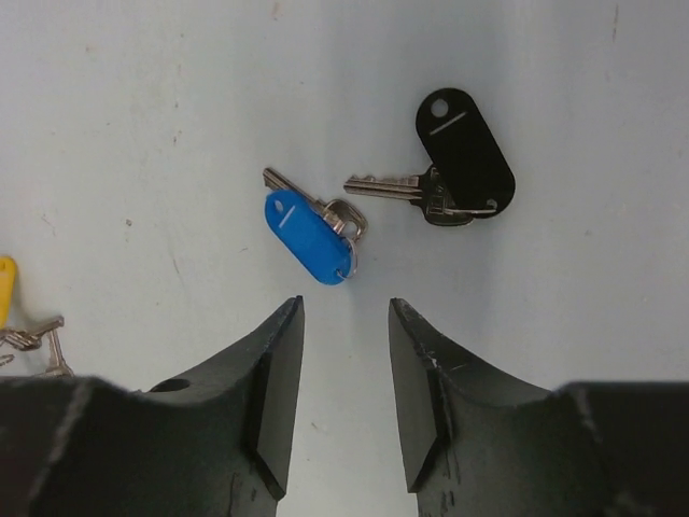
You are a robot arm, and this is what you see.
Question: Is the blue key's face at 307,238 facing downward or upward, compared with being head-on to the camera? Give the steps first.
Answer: Normal (right, down, forward): x=-0.45, y=0.24, z=-0.86
Result: Down.

